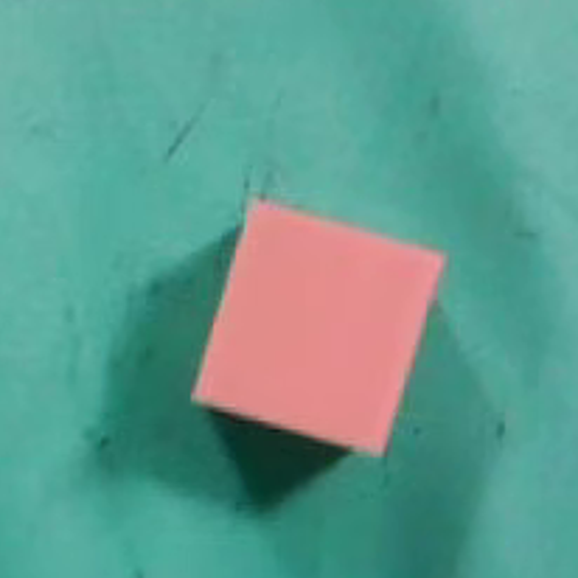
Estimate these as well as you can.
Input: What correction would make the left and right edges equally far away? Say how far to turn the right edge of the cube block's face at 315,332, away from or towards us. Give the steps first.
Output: Normal (right, down, forward): x=0.06, y=-0.07, z=-1.00
Result: Turn it towards us by 4°.
